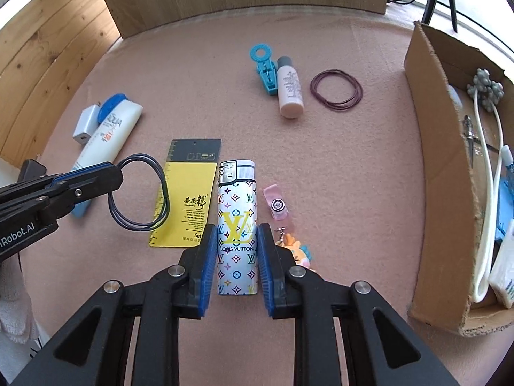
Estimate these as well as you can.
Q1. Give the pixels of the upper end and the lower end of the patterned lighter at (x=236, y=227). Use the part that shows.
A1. (x=237, y=160) and (x=235, y=294)

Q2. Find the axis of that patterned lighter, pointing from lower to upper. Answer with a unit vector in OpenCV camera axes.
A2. [-0.02, -0.96, 0.29]

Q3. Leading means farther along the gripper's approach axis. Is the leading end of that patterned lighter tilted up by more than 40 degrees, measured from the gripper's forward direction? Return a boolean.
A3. true

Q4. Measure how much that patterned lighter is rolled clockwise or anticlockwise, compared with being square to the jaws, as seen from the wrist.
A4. clockwise by 1 degree

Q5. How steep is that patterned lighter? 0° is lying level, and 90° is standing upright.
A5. 2 degrees

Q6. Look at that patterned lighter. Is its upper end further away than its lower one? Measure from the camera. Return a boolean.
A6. true

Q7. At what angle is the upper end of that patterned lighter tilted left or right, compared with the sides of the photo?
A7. right by 1 degree

